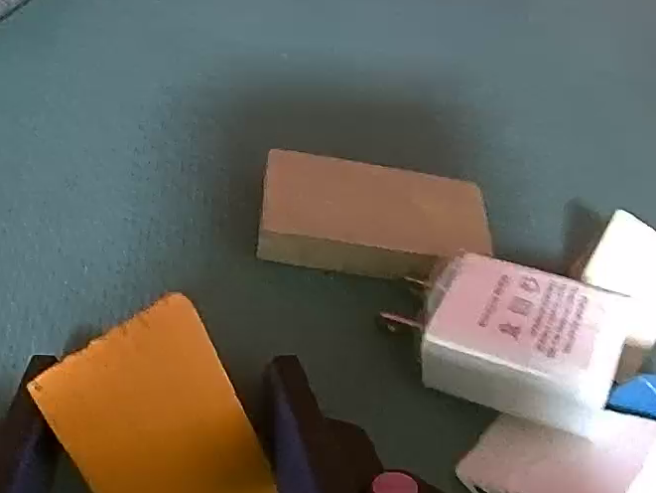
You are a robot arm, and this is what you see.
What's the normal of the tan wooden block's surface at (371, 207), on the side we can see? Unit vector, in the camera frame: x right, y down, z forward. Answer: x=0.19, y=-0.51, z=-0.84
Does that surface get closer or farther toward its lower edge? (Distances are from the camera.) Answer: Closer
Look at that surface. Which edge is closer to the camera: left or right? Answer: The left edge
